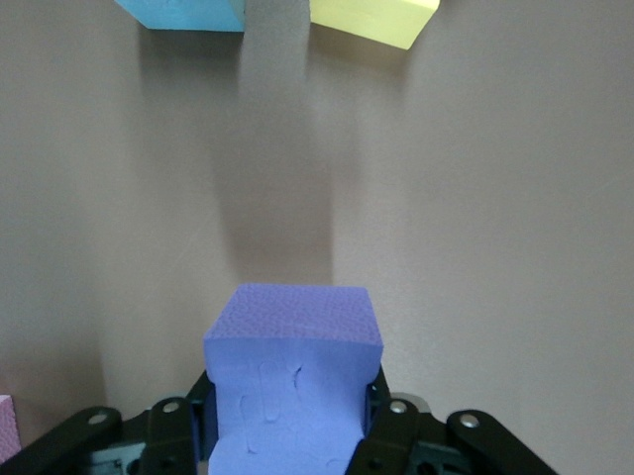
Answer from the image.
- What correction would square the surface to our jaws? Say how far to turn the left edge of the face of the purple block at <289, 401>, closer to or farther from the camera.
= 0 degrees
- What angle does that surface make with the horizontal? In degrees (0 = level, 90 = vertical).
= 1 degree
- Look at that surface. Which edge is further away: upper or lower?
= lower
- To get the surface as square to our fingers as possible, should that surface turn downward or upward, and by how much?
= turn it 4 degrees up
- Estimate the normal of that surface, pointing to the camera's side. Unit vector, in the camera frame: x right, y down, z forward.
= x=-0.01, y=0.15, z=-0.99
